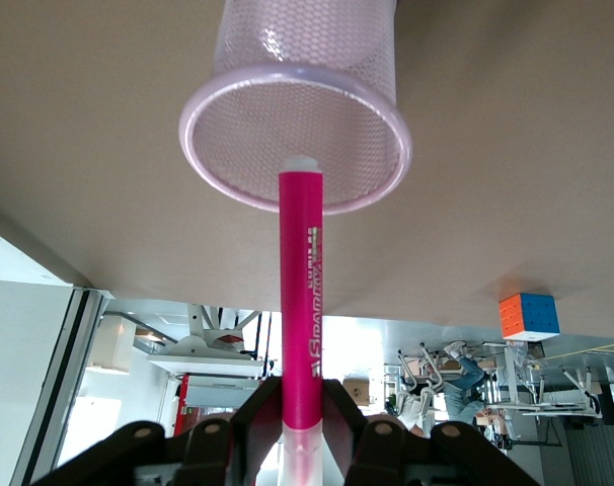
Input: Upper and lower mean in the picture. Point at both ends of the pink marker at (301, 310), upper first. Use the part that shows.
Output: (300, 156) and (303, 485)
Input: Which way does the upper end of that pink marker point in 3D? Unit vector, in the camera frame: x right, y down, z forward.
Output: x=-0.01, y=-1.00, z=-0.10
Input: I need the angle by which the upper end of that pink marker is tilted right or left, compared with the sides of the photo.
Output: Left by 1°.
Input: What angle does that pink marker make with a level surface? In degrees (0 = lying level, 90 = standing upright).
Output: 60°.
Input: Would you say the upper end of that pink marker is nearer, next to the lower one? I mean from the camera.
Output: Yes.
